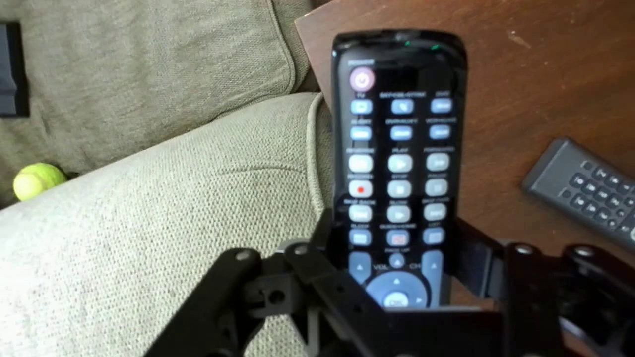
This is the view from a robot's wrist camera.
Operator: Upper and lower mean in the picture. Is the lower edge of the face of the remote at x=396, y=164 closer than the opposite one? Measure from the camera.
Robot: No.
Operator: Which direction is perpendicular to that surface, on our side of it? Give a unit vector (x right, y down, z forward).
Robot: (-0.06, 0.26, -0.96)
